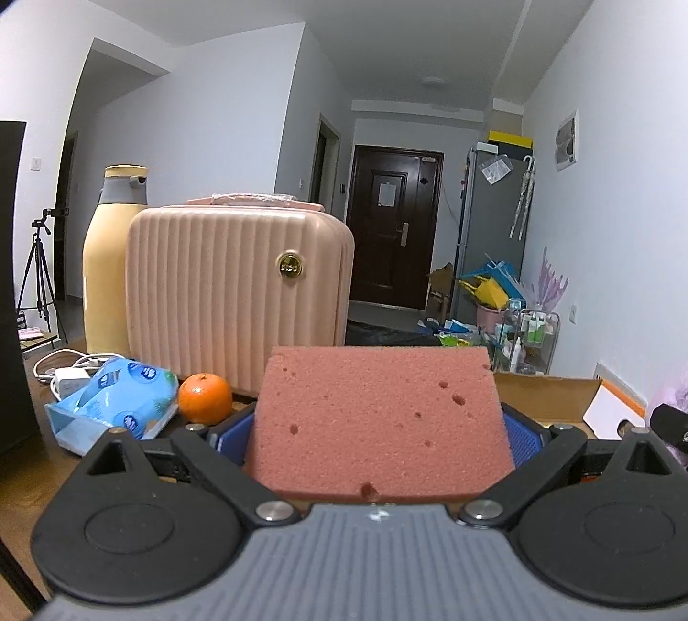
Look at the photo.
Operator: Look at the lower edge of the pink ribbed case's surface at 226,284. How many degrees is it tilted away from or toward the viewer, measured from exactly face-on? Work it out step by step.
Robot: Normal (right, down, forward): (-0.19, 0.20, -0.96)
Result: away by 9 degrees
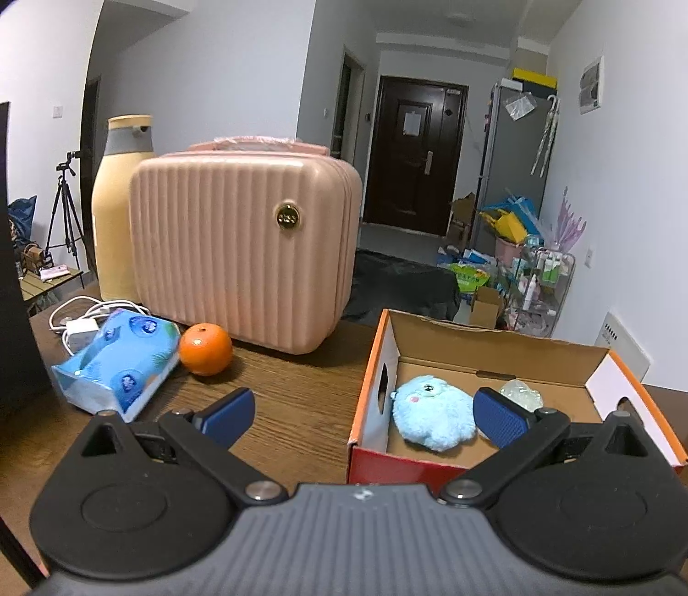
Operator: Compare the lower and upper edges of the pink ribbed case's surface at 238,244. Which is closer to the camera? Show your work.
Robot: Normal (right, down, forward): (-0.26, 0.37, -0.89)
Result: upper
